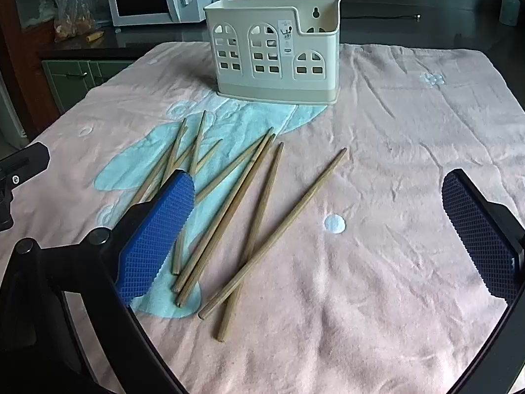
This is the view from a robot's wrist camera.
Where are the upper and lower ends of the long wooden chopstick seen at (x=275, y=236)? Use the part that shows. (x=346, y=148) and (x=200, y=318)
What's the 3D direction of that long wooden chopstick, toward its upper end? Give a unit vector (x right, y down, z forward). x=0.60, y=-0.63, z=0.49
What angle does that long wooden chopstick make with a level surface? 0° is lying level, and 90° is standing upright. 2 degrees
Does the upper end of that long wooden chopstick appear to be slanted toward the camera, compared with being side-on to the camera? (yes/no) No
